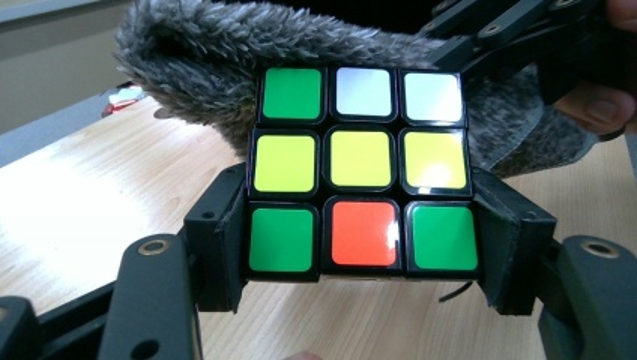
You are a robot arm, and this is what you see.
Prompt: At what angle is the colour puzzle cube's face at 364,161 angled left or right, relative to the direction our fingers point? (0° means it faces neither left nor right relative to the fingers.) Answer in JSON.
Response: {"direction": "left", "degrees": 1}

